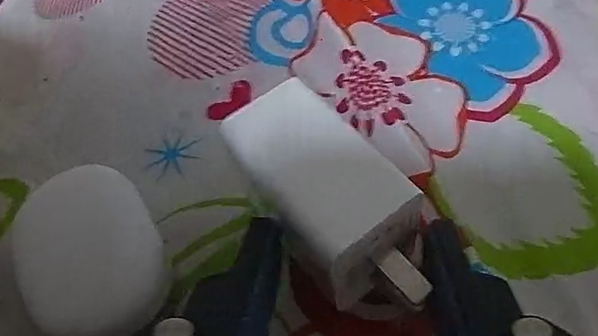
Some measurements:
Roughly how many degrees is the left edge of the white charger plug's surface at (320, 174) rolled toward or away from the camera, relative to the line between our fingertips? 3° away
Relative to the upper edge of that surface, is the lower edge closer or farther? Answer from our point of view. closer
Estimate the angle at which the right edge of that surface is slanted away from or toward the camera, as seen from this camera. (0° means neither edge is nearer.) 7° toward
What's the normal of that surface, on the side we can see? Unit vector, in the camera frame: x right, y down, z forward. (-0.14, -0.48, -0.86)
